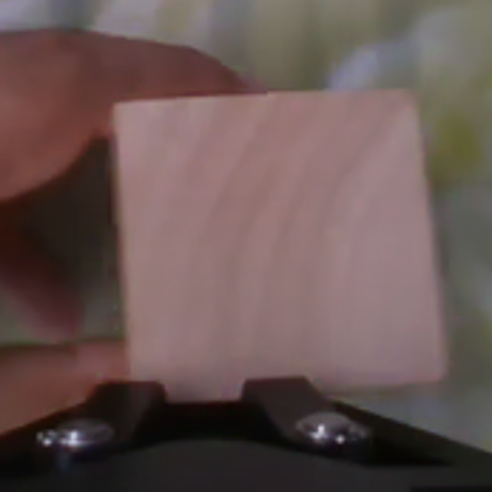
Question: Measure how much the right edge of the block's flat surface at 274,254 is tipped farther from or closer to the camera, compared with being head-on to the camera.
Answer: 7° farther from the camera.

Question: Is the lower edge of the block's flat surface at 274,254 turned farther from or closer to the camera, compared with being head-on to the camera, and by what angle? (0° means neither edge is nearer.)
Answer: 1° closer to the camera.

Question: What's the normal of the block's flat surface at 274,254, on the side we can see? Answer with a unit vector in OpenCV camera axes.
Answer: [0.09, -0.03, -1.00]

